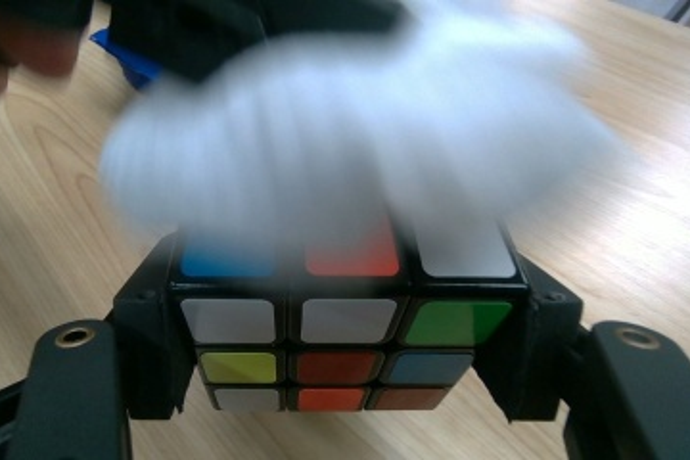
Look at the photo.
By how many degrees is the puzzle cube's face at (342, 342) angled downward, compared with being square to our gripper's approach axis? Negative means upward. 27
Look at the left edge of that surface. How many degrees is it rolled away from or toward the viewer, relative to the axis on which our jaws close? 0 degrees
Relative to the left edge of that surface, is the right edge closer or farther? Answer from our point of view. farther
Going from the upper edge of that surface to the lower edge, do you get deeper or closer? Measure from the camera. deeper
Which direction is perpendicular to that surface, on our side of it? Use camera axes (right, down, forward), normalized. (0.10, 0.69, -0.72)
